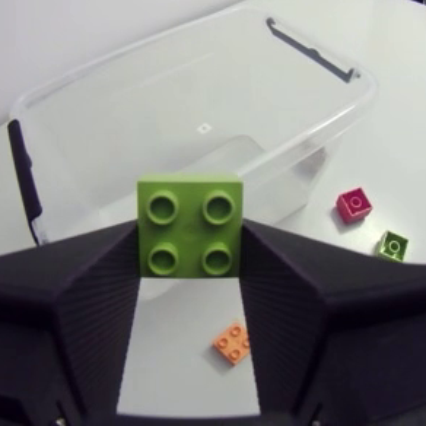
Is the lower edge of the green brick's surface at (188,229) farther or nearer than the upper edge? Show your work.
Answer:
Normal (right, down, forward): [0.08, 0.18, -0.98]
Result: Farther.
